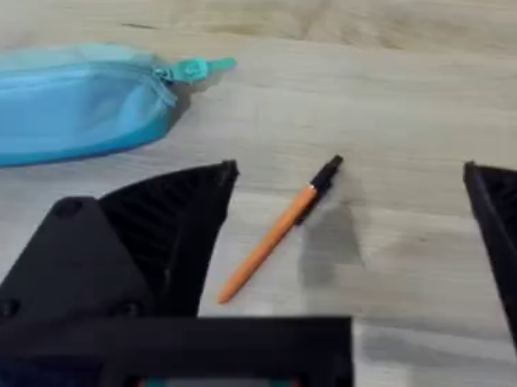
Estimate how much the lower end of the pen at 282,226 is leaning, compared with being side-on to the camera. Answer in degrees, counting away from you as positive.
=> 7
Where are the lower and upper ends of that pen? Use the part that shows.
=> 218,302 and 341,157
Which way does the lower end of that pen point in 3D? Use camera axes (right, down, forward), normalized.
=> (-0.64, 0.76, 0.10)
